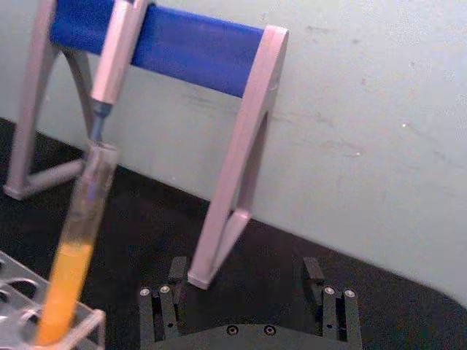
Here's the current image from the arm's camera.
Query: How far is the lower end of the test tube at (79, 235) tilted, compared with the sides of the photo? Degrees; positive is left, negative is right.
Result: 16
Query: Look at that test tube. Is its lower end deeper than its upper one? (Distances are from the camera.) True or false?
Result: True.
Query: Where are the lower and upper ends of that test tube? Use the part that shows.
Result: (49, 345) and (105, 143)
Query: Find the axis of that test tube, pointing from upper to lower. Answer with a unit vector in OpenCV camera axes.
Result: [-0.35, 0.92, 0.18]
